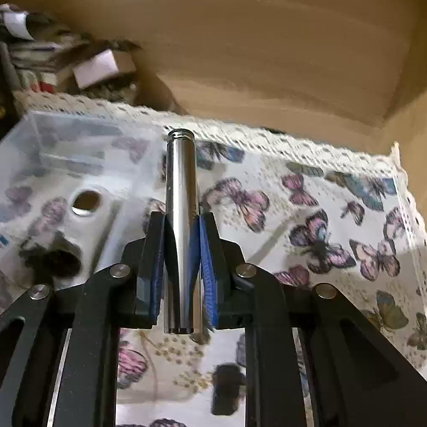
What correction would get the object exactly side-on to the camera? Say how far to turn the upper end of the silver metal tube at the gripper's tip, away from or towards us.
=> Turn it 24 deg towards us.
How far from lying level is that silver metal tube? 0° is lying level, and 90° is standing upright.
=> 12 deg.
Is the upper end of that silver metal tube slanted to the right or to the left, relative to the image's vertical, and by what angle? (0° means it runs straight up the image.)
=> 0 deg.
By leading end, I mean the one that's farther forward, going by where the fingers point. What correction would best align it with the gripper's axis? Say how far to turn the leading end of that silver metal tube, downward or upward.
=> Turn it 38 deg down.
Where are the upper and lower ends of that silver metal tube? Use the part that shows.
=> x=180, y=129 and x=182, y=333
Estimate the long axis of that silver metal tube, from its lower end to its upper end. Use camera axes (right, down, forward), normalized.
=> x=-0.07, y=-0.91, z=0.42
